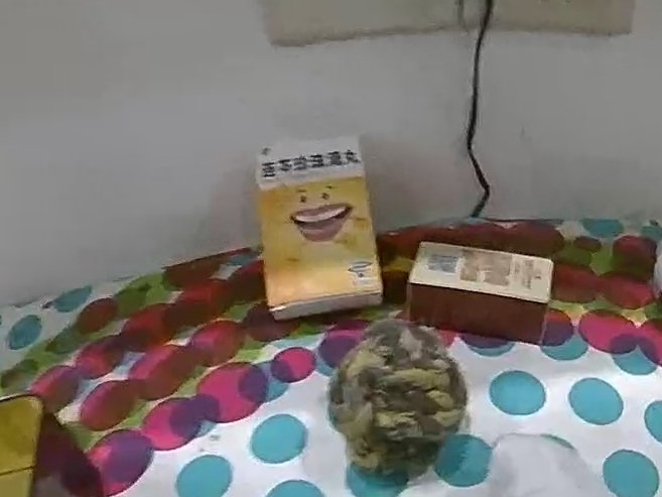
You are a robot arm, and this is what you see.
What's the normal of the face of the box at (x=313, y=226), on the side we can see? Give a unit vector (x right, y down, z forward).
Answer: [-0.08, -0.32, -0.94]
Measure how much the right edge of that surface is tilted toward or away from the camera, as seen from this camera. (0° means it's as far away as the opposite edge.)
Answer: 7 degrees toward the camera
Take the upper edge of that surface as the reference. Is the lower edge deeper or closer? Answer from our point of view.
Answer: closer
